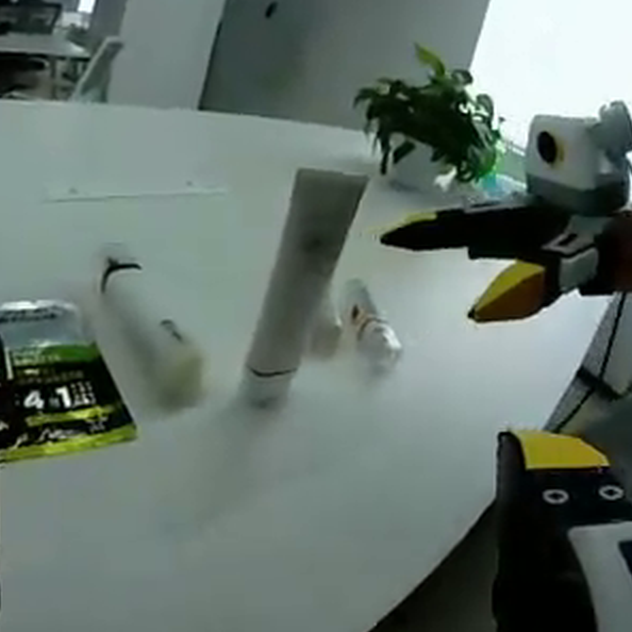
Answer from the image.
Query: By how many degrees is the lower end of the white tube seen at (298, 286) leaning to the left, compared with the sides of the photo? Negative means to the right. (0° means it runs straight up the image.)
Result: 17
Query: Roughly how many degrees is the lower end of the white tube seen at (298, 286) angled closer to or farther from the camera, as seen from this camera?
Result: 30° farther
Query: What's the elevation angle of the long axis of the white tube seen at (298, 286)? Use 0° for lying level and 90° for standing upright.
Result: 88°
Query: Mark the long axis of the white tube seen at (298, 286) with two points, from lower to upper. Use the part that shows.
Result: (259, 404) and (333, 168)
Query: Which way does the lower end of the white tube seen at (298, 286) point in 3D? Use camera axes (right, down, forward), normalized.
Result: x=-0.28, y=0.81, z=0.51
